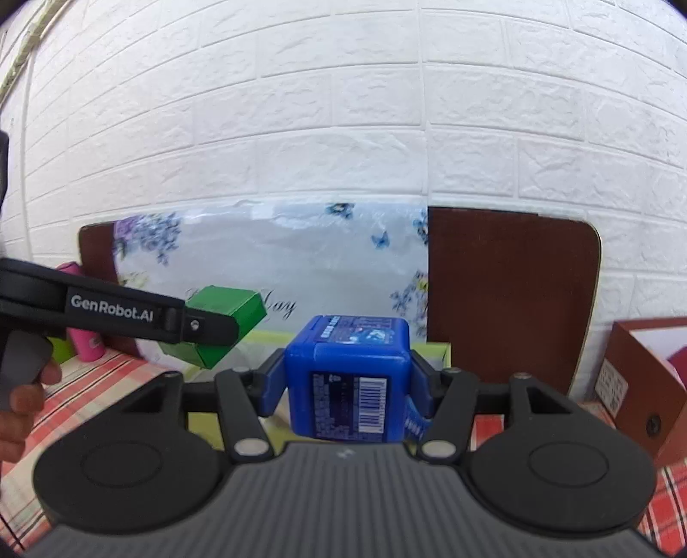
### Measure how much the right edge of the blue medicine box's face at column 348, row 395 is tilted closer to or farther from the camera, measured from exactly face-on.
11° closer

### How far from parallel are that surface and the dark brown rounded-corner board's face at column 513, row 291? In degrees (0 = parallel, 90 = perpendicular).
12°

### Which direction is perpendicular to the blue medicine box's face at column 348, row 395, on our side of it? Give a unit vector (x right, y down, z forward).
(-0.18, 0.05, -0.98)

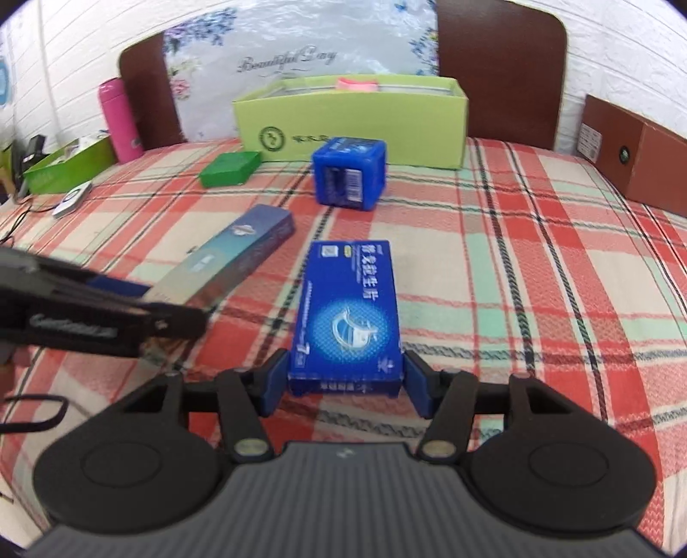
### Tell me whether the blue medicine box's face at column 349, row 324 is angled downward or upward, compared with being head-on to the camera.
Up

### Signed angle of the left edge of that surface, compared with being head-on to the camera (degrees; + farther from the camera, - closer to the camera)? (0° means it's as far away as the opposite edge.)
3

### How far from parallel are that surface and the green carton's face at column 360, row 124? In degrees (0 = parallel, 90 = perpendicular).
88°

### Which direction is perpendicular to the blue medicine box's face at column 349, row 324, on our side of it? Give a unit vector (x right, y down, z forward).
(-0.06, -0.73, -0.68)

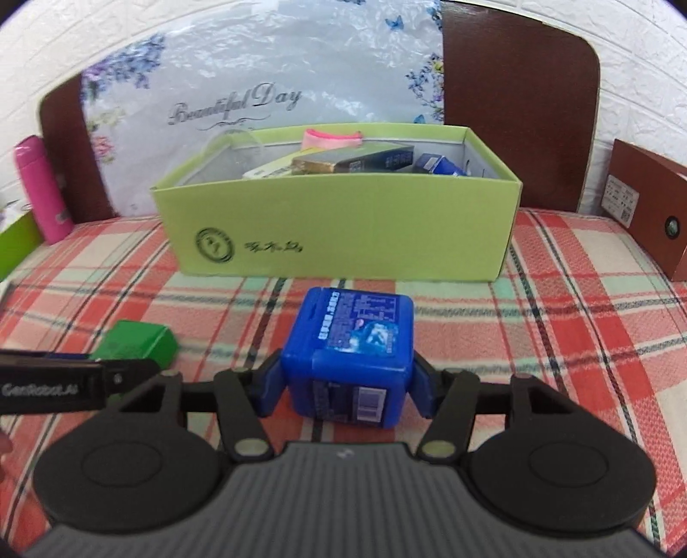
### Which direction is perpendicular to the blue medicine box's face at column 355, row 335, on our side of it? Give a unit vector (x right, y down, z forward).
(-0.05, -0.80, -0.59)

